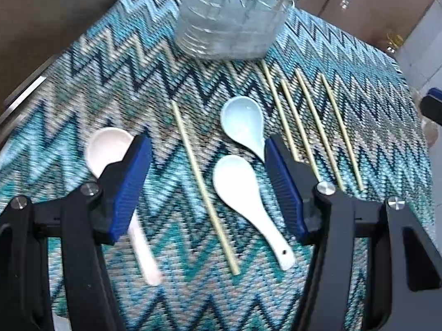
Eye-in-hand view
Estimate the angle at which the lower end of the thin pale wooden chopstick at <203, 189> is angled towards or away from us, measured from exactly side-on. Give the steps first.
Ends: lower <237, 274>; upper <172, 100>
Axis, upper to lower (right, down, forward): [0.36, 0.90, -0.23]
Result: 11 deg towards us
